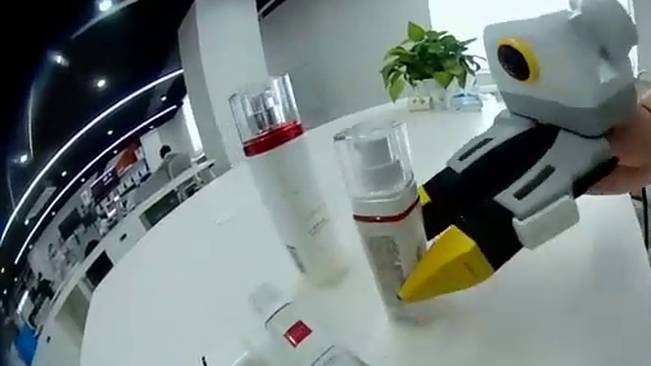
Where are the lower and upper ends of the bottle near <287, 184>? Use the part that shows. <329, 283> and <256, 83>
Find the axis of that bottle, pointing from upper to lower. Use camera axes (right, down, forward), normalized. x=0.32, y=0.92, z=0.23
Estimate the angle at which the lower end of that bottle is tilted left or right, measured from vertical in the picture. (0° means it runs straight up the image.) 20° right
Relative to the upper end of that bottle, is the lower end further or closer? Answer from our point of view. Further
